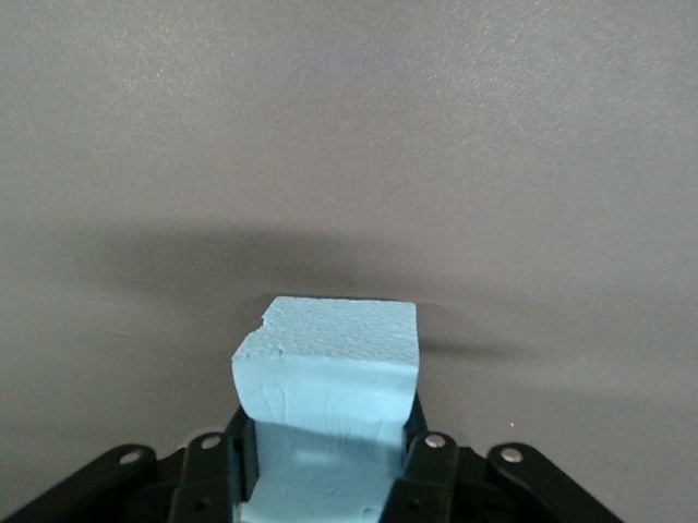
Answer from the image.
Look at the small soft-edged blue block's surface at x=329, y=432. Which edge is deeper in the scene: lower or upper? lower
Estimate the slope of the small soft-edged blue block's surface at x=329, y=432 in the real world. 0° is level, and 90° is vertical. 2°
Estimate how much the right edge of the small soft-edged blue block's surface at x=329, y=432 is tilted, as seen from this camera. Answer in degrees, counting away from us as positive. -8
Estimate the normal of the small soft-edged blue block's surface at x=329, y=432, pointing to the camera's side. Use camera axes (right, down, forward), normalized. (-0.08, 0.17, -0.98)
